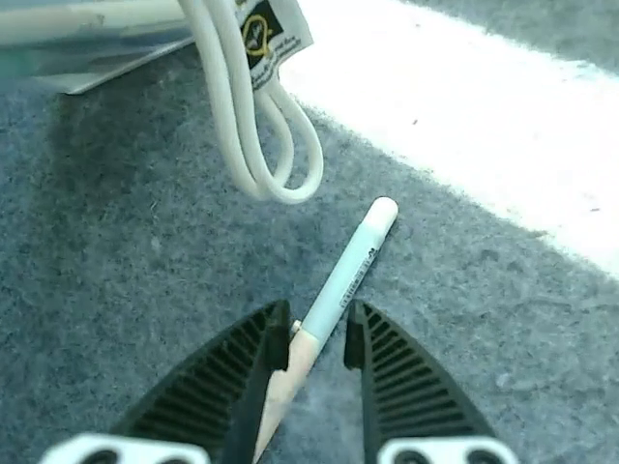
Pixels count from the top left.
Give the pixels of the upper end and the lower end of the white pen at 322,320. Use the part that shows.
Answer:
390,198 and 245,457
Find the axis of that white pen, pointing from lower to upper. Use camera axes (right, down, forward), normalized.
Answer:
(0.49, -0.87, 0.05)
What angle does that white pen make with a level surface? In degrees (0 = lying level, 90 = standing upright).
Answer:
1°
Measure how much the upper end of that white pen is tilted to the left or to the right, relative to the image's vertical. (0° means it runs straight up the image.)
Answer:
To the right by 29°
